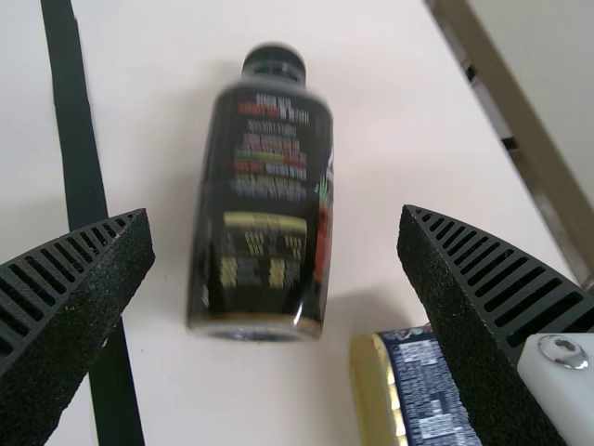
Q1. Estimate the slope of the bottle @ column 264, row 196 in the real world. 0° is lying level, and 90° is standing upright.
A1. 1°

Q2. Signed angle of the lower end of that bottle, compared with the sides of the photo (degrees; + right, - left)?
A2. -4

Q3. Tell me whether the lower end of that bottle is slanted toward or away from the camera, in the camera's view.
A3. toward

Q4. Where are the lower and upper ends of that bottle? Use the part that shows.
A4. column 255, row 340 and column 273, row 44

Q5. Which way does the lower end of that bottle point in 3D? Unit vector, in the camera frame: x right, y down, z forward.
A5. [-0.02, 0.92, -0.38]

